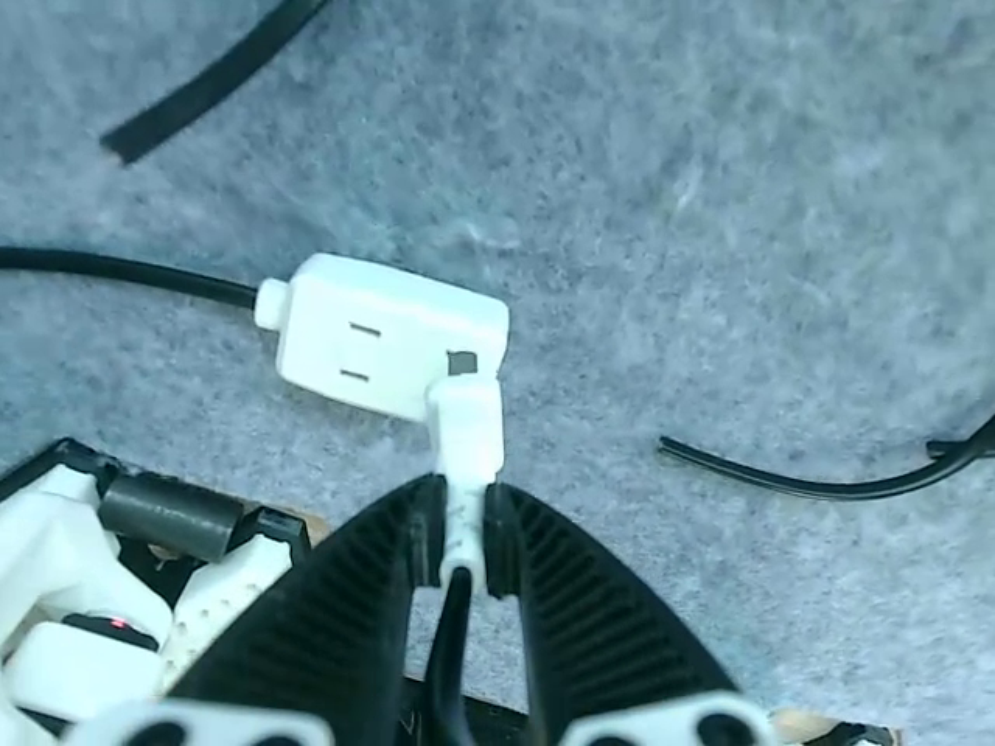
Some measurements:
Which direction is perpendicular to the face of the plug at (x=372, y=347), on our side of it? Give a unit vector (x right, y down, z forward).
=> (-0.06, 0.45, -0.89)
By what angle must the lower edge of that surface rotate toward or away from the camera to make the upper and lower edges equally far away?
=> turn it 25 degrees toward the camera
